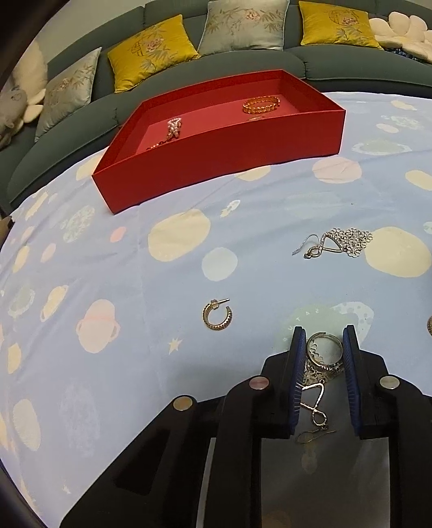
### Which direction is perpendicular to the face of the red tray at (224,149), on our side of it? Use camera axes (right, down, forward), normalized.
x=0.14, y=0.79, z=-0.60

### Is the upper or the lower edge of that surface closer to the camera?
upper

